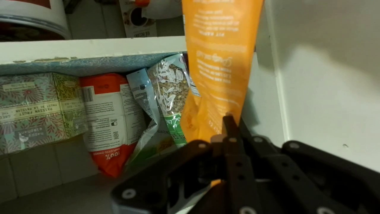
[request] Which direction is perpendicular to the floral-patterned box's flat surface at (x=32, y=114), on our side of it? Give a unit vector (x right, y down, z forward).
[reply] [0.56, -0.04, -0.83]
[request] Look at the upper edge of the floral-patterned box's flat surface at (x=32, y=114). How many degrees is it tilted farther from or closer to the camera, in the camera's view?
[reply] farther by 1 deg
